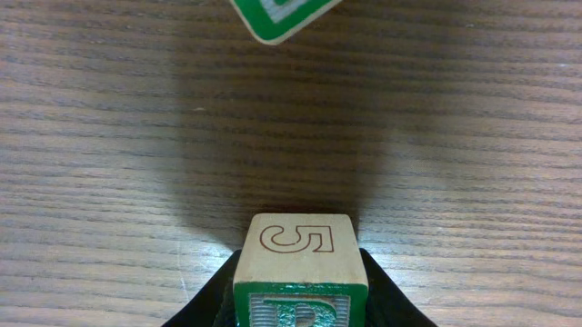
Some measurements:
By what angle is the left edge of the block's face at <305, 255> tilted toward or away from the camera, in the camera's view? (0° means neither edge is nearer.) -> 2 deg toward the camera.
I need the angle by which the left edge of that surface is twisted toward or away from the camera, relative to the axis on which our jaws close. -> 0 deg.
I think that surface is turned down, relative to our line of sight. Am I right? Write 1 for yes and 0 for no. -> 0
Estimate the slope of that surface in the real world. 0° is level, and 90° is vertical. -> 83 deg.
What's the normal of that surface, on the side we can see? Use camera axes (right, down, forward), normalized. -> x=0.00, y=-0.88, z=-0.47
